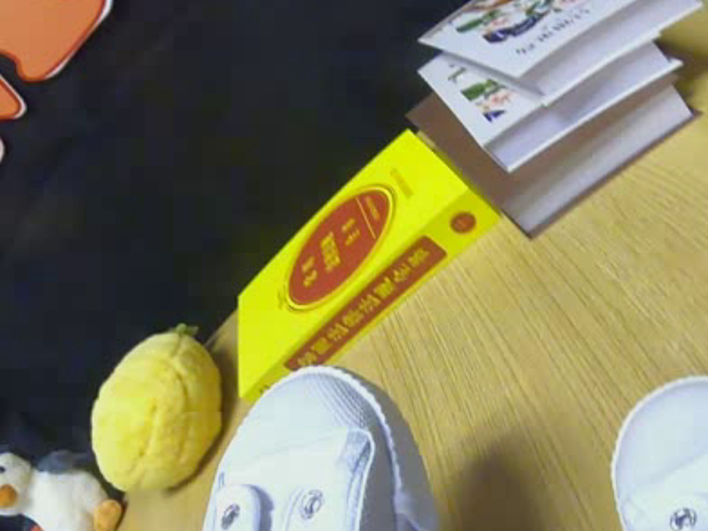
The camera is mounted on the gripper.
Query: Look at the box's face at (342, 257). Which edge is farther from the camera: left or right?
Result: The left edge.
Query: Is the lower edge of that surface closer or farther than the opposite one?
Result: Closer.
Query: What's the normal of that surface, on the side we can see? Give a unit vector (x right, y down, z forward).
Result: [-0.73, -0.54, -0.42]
